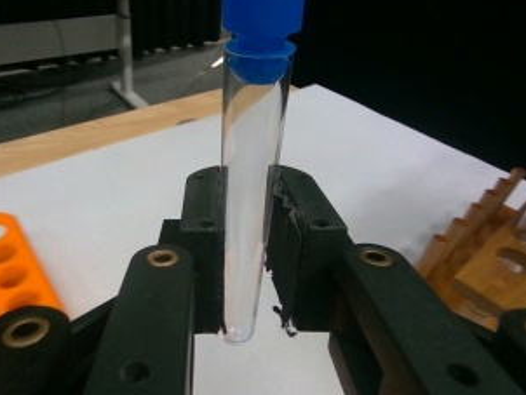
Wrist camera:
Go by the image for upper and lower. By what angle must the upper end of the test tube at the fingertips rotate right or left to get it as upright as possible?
turn it 6° right
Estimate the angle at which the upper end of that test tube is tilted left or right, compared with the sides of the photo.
4° right
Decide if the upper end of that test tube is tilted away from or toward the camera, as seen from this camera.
toward
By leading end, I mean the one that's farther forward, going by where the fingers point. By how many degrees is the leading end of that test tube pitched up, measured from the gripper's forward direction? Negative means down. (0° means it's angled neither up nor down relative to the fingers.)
-74
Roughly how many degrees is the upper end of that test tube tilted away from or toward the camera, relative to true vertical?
3° away
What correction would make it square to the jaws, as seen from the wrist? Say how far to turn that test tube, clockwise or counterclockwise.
0°
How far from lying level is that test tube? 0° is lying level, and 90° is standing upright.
84°
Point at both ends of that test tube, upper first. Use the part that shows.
column 260, row 40 and column 237, row 344
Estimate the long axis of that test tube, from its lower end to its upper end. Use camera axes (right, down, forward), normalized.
x=0.08, y=-0.82, z=-0.57
